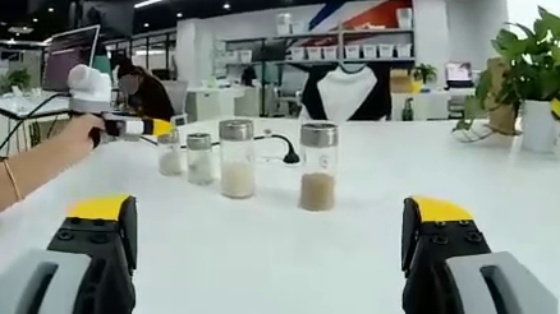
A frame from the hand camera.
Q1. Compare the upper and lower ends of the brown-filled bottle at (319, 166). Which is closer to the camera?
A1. upper

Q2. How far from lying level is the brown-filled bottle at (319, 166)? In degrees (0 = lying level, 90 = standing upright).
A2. 90 deg

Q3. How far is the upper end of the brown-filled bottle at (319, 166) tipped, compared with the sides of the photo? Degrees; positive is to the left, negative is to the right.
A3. -2

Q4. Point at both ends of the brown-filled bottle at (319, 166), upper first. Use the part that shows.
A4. (320, 120) and (317, 211)

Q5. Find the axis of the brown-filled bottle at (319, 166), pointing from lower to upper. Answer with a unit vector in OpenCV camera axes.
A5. [0.00, -0.96, -0.29]

